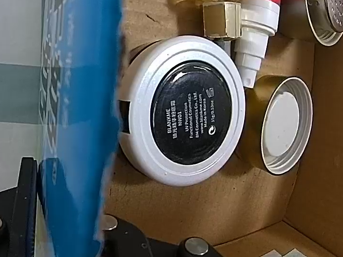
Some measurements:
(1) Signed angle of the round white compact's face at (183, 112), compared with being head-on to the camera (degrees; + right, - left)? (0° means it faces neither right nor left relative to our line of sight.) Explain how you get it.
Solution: Normal (right, down, forward): [0.53, 0.15, -0.84]
Result: 34
